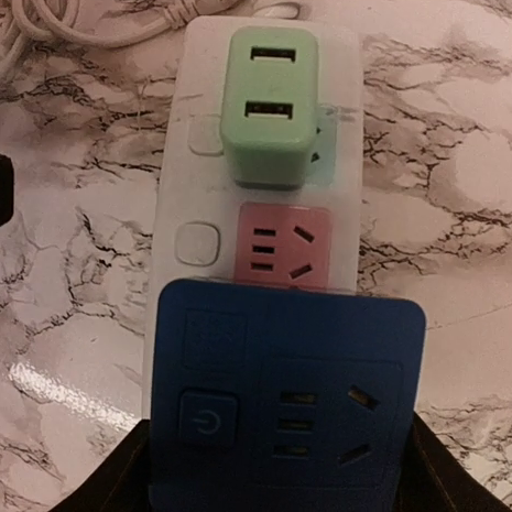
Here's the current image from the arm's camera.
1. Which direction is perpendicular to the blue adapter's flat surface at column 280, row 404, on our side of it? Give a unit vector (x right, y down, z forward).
(0.00, -0.05, -1.00)
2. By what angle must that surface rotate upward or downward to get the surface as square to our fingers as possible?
Turn it 30 degrees downward.
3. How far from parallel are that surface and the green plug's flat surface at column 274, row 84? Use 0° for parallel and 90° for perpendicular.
2 degrees.
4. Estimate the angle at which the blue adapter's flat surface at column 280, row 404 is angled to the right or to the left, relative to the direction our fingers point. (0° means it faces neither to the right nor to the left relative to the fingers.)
1 degree to the right.
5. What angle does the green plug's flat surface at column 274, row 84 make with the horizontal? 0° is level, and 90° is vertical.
1 degree.
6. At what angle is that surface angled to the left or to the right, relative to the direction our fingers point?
1 degree to the left.
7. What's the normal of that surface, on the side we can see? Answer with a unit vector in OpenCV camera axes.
(-0.04, -0.07, -1.00)
